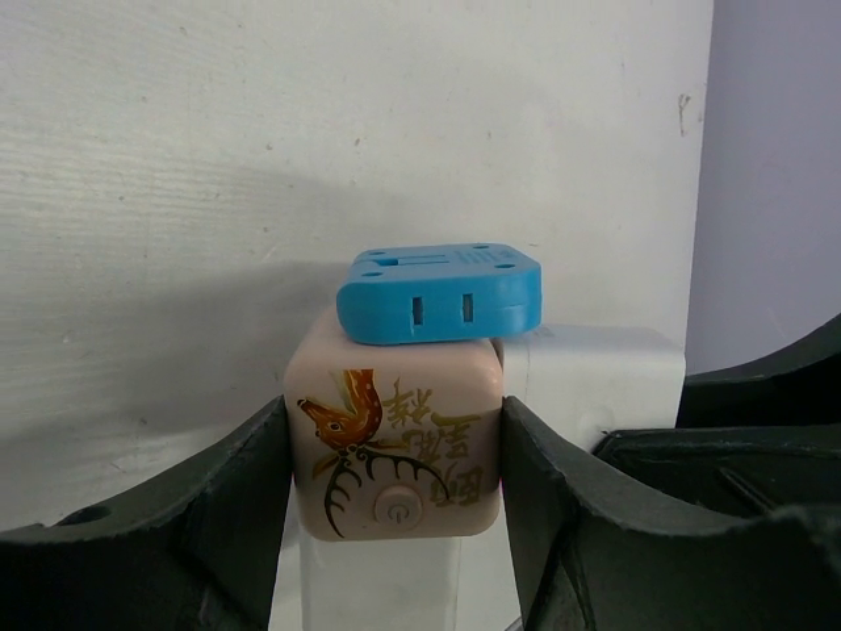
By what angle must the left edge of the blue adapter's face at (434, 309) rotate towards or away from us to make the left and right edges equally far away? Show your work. Normal (right, down, forward): (0.09, 0.25, -0.96)
Result: Turn it 7° away from us
